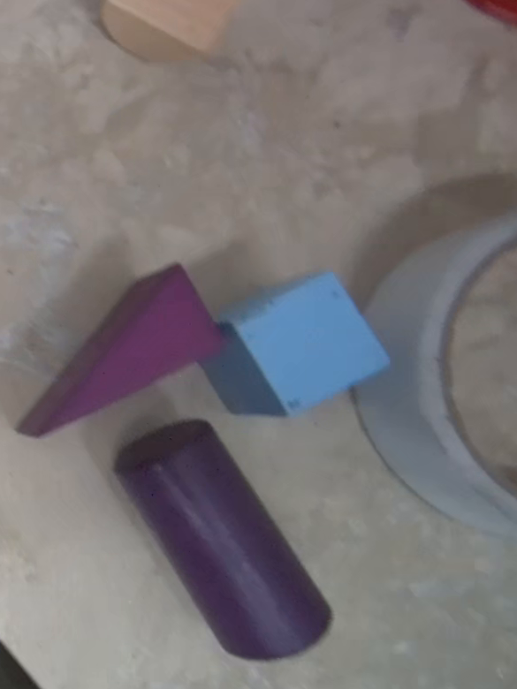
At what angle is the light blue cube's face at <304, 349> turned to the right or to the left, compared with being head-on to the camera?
Right by 33 degrees.
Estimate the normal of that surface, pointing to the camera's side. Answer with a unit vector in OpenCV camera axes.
(0.50, -0.07, -0.86)
